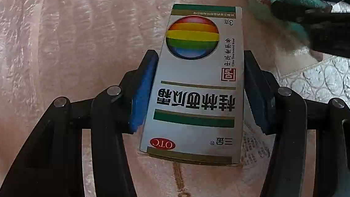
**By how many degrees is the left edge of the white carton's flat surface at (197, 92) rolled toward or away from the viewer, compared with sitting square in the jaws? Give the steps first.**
Normal (right, down, forward): (-0.14, -0.29, -0.95)
Line between the fingertips: (0.99, 0.03, -0.10)
Result: 3 degrees away

